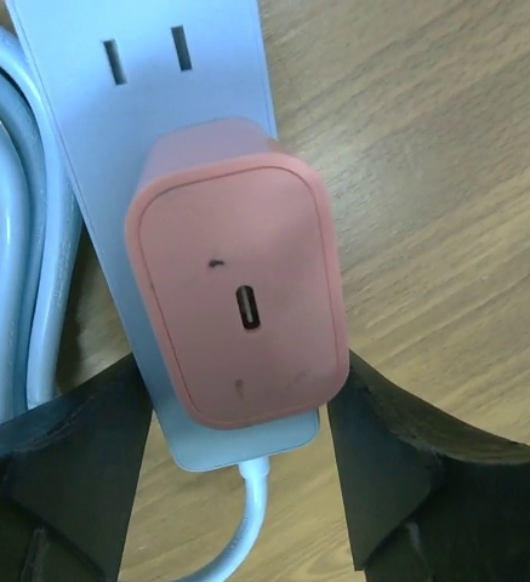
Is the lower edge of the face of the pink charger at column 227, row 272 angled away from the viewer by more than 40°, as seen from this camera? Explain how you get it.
Normal (right, down, forward): x=0.11, y=0.42, z=-0.90
Result: no

